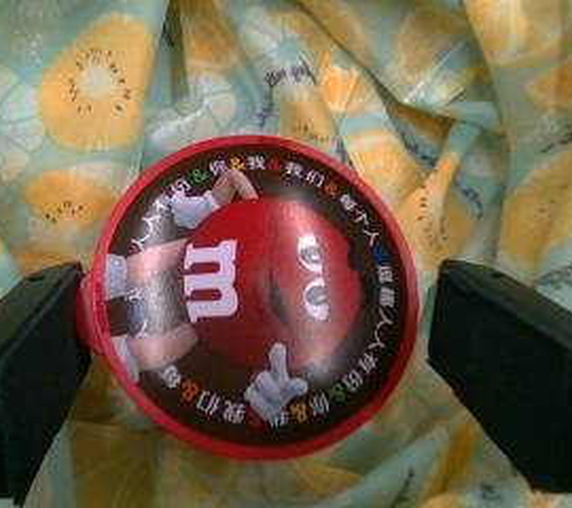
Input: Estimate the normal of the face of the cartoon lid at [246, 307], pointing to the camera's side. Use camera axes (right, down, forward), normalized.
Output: [0.20, -0.18, -0.96]
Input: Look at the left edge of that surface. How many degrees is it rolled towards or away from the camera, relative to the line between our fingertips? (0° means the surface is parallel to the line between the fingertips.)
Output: towards the camera by 3°
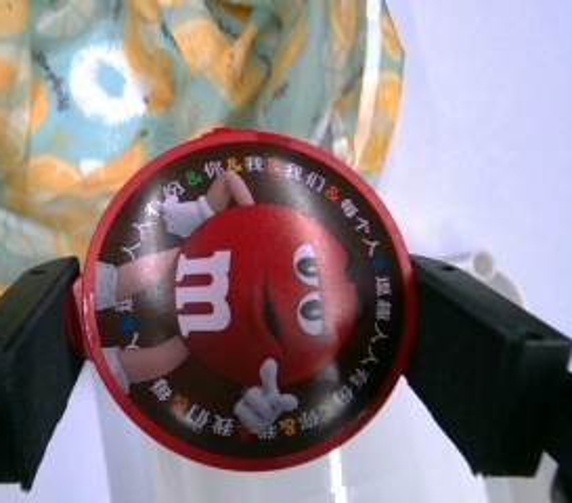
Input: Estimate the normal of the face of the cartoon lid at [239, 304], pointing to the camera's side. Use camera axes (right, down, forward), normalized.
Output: [0.22, 0.01, -0.98]
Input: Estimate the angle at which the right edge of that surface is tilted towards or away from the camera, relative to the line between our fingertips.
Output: away from the camera by 1°
